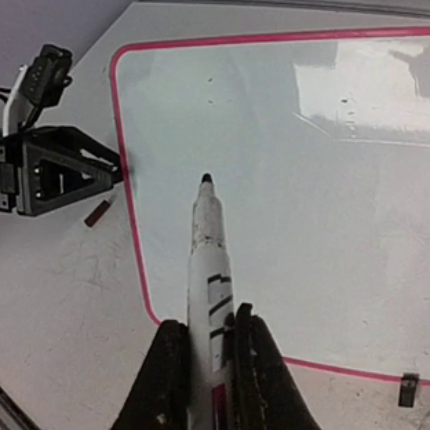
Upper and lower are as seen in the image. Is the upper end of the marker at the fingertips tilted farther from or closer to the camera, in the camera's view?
Farther.
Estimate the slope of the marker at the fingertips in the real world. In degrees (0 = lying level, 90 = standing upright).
15°.
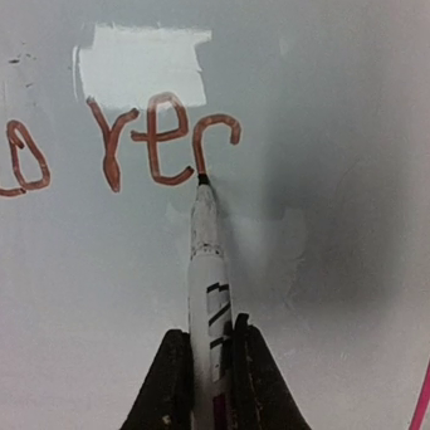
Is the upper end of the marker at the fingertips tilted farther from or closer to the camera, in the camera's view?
Farther.
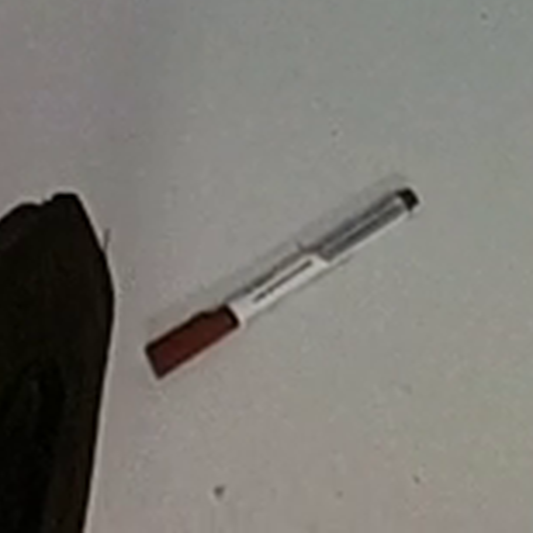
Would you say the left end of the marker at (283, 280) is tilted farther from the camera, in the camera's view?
No.
